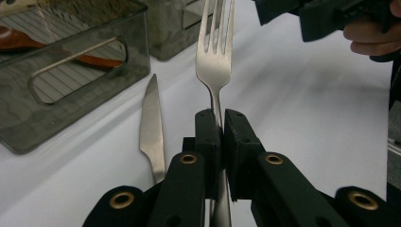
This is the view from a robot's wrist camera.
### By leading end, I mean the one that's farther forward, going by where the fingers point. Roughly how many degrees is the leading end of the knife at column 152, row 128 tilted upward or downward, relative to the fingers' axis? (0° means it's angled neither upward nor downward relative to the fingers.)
Upward by 34°.

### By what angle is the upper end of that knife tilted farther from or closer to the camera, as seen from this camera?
Farther from the camera by 38°.

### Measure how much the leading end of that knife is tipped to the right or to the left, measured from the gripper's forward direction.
To the left by 14°.

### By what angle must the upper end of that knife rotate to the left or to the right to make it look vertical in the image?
Turn it to the right by 4°.

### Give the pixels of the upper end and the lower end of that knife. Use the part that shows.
column 148, row 74 and column 156, row 183

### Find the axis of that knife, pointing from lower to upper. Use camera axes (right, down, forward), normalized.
x=-0.20, y=-0.77, z=0.61

